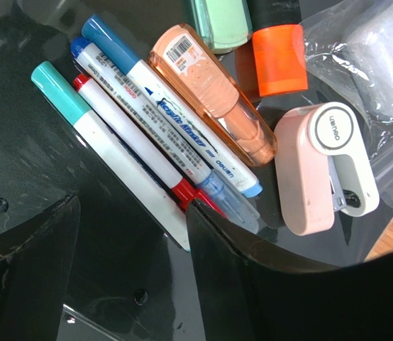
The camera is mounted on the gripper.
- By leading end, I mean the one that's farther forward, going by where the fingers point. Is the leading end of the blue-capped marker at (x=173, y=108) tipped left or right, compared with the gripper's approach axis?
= left
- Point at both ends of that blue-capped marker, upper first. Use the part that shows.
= (x=87, y=20) and (x=257, y=195)
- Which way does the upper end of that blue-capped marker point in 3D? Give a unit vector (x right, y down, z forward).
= x=-0.67, y=-0.69, z=-0.27
